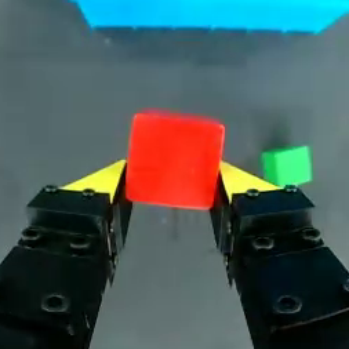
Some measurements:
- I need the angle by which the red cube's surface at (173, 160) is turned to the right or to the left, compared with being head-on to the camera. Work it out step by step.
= Normal (right, down, forward): (0.05, 0.22, -0.97)
Result: right by 3°
